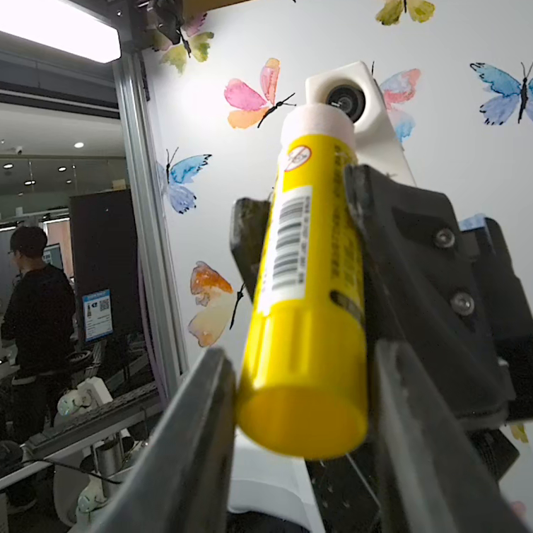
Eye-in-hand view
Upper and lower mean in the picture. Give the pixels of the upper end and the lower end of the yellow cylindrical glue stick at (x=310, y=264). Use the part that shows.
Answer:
(x=316, y=103) and (x=303, y=458)
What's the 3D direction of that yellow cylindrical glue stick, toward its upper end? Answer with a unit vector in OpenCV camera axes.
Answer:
(0.10, -0.75, 0.65)
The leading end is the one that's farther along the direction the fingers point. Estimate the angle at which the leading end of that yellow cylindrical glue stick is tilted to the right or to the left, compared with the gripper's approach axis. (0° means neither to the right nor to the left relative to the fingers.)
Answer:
3 degrees right.
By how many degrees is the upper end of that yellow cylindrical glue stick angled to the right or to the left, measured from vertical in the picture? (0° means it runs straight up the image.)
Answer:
2 degrees right.
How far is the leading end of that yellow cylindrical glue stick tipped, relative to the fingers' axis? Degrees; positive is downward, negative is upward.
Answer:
-5
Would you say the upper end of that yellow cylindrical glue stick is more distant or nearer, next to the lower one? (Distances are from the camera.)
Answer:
More distant.
